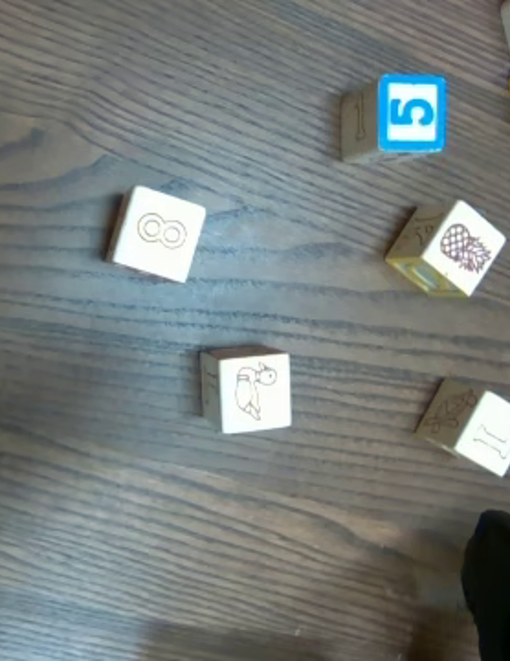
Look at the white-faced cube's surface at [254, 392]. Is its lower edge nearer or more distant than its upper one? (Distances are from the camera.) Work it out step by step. Normal (right, down, forward): [0.33, 0.10, -0.94]
Result: More distant.
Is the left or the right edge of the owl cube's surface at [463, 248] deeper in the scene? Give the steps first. Normal (right, down, forward): [0.34, 0.09, -0.94]
Result: The right edge.
